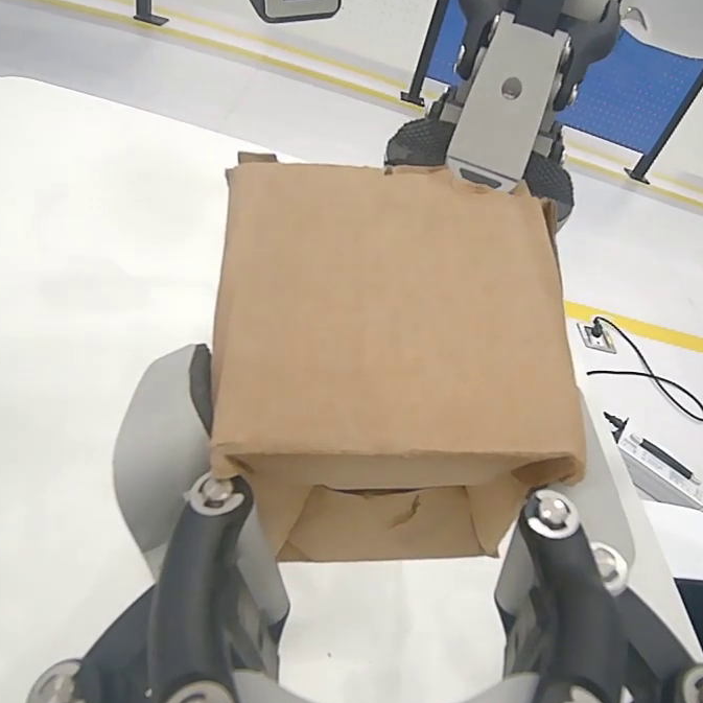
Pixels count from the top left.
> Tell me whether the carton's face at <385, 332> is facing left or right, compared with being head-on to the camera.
Right.
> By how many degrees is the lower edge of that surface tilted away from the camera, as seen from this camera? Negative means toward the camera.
-36
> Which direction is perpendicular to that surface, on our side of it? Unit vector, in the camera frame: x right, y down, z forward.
[0.09, -0.55, -0.83]
